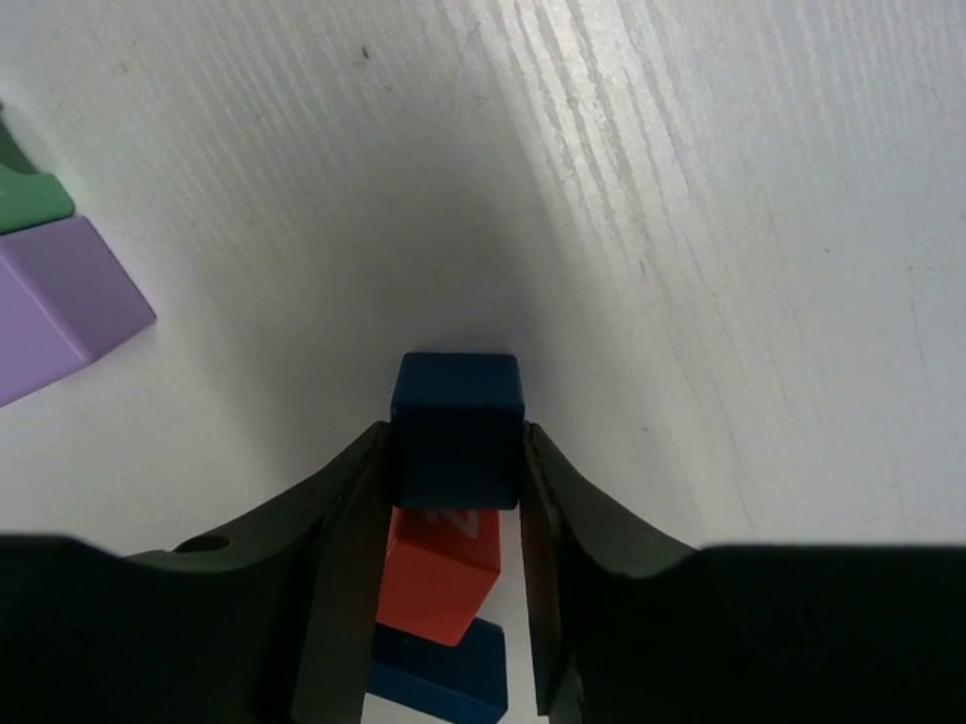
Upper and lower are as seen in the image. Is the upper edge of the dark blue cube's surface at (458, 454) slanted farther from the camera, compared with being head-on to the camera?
No.
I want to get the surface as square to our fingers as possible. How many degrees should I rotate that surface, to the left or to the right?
Turn it 2° to the left.
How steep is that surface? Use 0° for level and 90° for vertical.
2°.
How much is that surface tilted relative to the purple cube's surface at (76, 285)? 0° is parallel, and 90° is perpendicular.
89°.
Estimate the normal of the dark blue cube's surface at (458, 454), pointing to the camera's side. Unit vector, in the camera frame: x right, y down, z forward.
[0.03, 0.42, -0.91]
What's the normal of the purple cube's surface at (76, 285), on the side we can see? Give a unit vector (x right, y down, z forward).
[0.90, -0.40, -0.17]
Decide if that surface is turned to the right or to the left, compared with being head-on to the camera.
To the right.
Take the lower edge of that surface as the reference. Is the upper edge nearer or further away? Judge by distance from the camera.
Further away.
